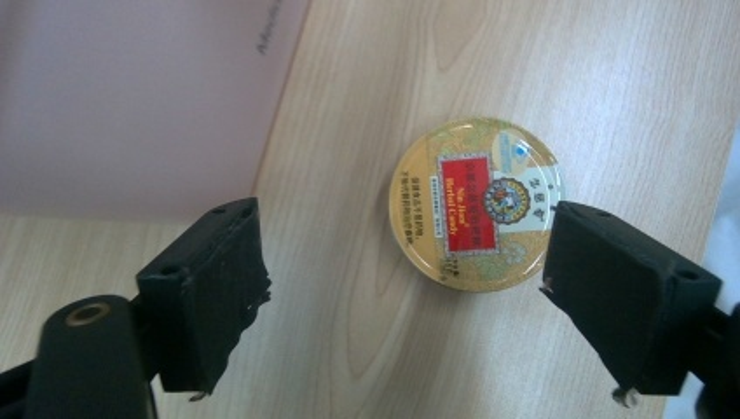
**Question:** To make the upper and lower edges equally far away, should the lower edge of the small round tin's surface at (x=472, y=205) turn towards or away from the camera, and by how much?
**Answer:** turn it 6° away from the camera

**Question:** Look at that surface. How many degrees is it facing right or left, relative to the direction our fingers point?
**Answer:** 9° left

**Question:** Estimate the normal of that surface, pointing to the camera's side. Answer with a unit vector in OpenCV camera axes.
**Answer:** [-0.14, -0.09, -0.99]

